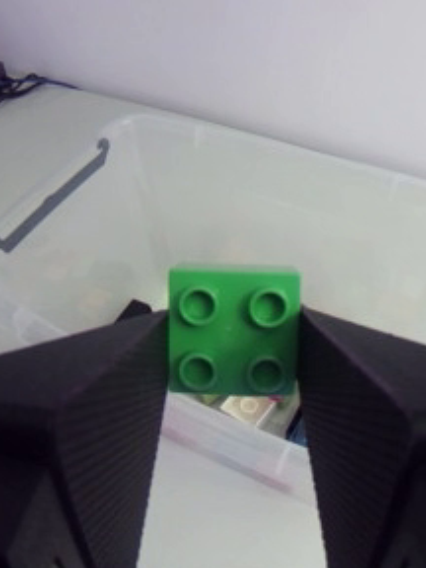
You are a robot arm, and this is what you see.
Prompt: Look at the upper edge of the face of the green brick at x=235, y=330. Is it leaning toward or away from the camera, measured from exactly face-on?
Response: Toward

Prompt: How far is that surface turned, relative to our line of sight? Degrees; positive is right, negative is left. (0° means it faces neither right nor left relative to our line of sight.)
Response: -1

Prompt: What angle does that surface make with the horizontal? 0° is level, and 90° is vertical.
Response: 45°

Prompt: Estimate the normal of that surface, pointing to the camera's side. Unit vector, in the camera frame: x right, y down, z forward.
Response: (-0.06, 0.11, -0.99)

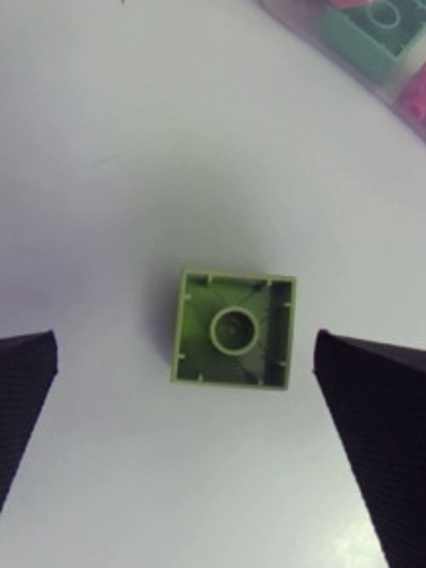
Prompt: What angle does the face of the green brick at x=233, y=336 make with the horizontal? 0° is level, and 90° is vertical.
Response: 1°

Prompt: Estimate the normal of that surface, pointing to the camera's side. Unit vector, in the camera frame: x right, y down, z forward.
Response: (0.03, -0.12, -0.99)

